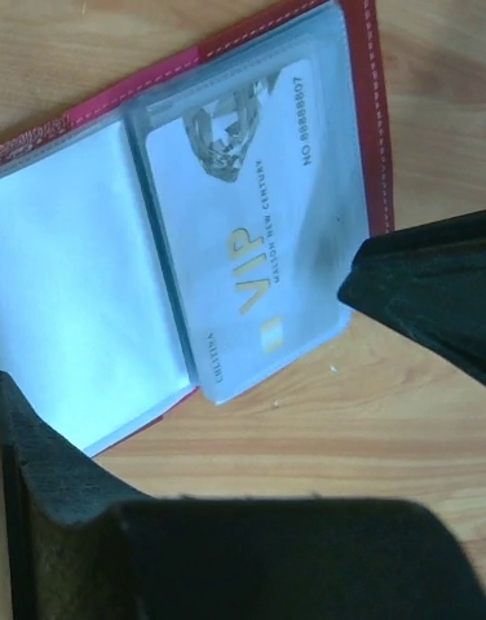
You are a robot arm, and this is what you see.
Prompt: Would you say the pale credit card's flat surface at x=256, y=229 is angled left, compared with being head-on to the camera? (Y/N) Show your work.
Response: Normal (right, down, forward): x=0.68, y=0.28, z=-0.68
Result: N

